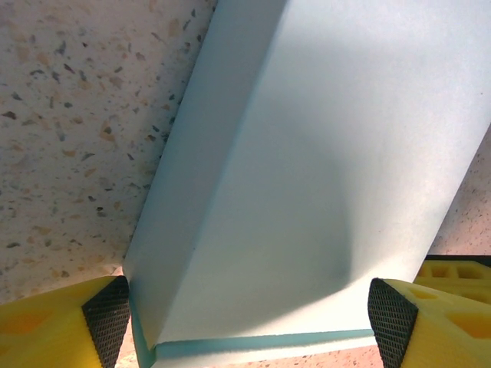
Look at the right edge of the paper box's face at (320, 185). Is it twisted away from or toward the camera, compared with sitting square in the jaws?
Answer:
Away from the camera
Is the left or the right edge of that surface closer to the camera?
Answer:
The left edge
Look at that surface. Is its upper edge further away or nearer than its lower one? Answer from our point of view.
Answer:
Nearer
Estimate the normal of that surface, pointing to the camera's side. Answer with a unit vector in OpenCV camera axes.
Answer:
(0.41, 0.32, -0.85)
